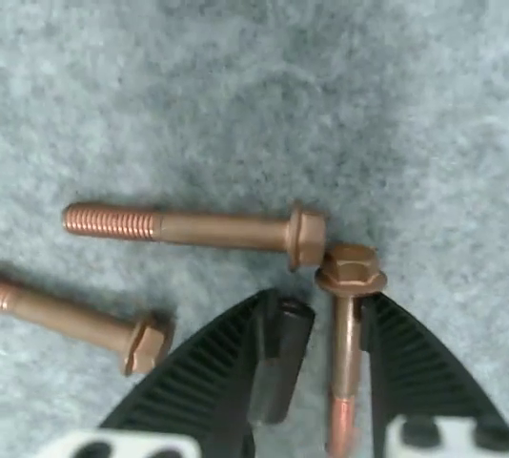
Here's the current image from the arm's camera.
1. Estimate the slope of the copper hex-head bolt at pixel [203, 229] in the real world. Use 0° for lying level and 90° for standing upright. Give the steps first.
Ends: left [62, 219]; right [325, 239]
Axis, right to left (right, down, forward): (-0.98, -0.07, 0.20)
Up: (-0.11, 0.30, -0.95)
Result: 6°
